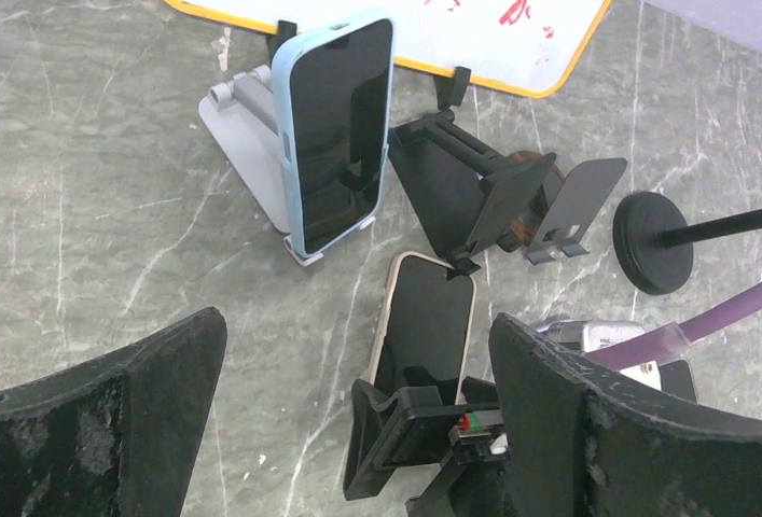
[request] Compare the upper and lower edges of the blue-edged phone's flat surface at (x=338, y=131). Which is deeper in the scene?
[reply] lower
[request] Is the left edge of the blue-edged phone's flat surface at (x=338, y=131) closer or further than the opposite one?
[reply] closer
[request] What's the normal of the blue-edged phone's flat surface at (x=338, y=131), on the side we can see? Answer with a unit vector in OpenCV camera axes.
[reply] x=0.71, y=0.59, z=-0.38
